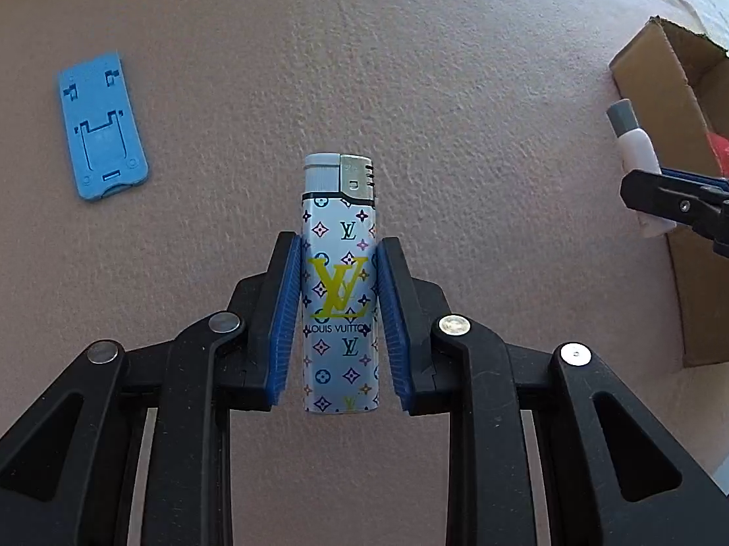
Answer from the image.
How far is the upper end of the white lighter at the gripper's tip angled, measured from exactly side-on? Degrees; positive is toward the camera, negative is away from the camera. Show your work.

Ends: upper x=339, y=153; lower x=338, y=413
Axis, lower to upper (right, down, forward): [-0.01, -1.00, 0.06]
Result: -2

